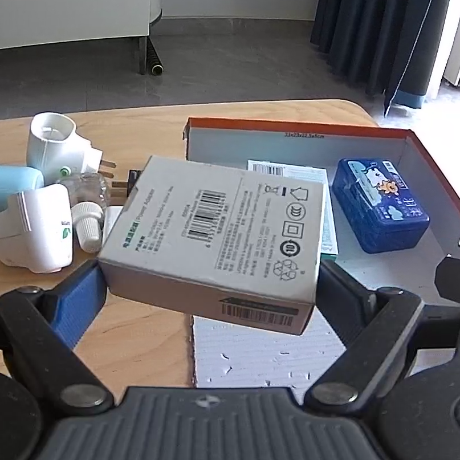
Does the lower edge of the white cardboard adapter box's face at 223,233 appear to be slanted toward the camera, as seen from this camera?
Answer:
yes
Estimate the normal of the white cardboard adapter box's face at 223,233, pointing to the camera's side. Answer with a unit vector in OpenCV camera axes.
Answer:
[0.01, -0.61, -0.79]
